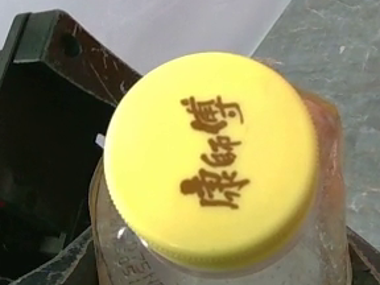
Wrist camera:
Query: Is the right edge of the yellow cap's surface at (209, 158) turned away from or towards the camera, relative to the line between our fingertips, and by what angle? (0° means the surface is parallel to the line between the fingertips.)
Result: 5 deg towards
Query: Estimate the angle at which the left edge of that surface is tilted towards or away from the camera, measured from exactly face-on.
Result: 7 deg away
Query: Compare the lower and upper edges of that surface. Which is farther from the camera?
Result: upper
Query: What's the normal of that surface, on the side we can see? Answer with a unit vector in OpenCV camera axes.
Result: x=-0.15, y=-0.33, z=-0.93
